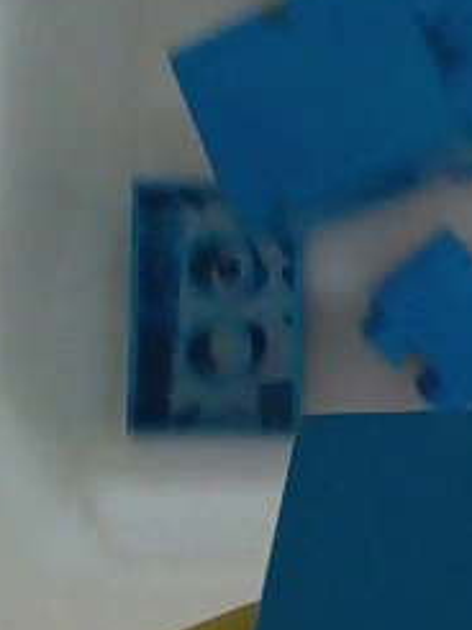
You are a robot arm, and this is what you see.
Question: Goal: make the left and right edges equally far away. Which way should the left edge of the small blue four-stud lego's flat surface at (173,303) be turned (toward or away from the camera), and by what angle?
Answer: turn it 4° toward the camera

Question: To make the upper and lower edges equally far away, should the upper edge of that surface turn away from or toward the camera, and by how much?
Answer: turn it 1° toward the camera

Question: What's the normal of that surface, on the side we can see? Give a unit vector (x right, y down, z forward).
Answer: [-0.02, -0.01, -1.00]

